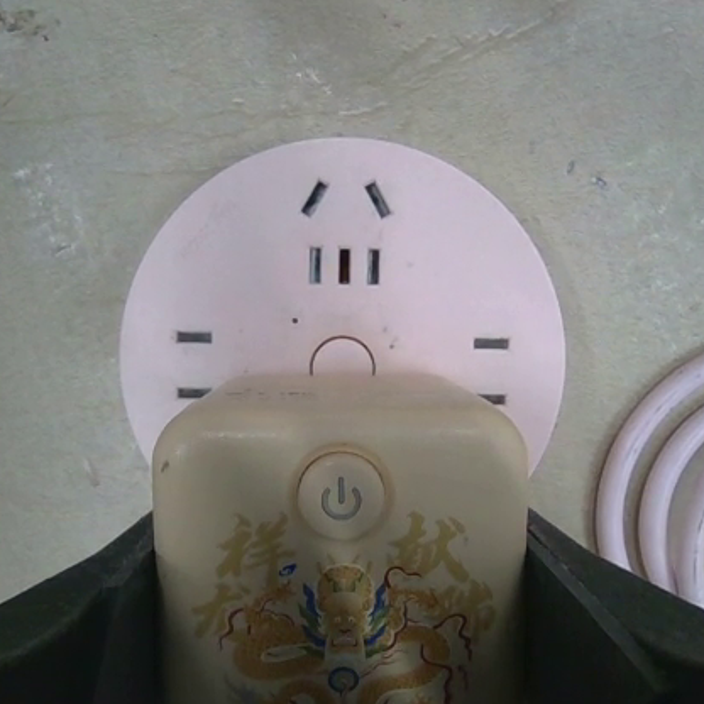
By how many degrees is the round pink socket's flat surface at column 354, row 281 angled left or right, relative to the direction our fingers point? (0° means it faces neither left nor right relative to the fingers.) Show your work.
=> Normal (right, down, forward): [0.01, 0.14, -0.99]
Fingers: [0.00, -0.70, 0.72]
Result: 1° right
